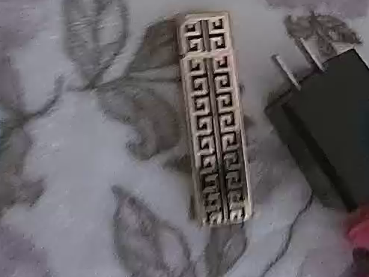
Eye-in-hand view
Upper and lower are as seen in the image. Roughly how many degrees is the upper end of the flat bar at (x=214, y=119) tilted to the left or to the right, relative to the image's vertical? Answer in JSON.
{"direction": "left", "degrees": 5}
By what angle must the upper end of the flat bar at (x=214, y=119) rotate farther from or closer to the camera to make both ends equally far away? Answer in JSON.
{"turn": "farther", "degrees": 2}
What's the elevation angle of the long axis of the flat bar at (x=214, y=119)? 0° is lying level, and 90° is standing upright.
1 degree
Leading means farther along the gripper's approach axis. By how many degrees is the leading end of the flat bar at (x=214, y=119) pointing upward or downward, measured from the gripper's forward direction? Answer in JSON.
{"direction": "up", "degrees": 58}
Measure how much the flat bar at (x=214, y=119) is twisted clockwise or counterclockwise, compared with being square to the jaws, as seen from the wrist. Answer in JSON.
{"direction": "CCW", "degrees": 5}
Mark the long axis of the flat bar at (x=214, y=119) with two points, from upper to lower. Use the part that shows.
(x=204, y=12) and (x=222, y=226)
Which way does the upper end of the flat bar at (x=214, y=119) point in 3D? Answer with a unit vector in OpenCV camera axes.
[-0.08, -0.99, -0.08]
